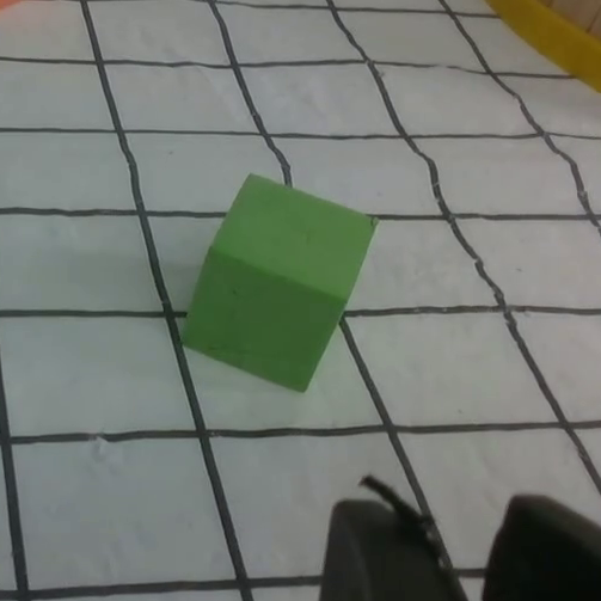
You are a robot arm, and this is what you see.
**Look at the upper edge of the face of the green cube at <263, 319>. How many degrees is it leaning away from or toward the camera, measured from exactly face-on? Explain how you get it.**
Normal (right, down, forward): [-0.21, 0.59, -0.78]
Result: toward by 39 deg

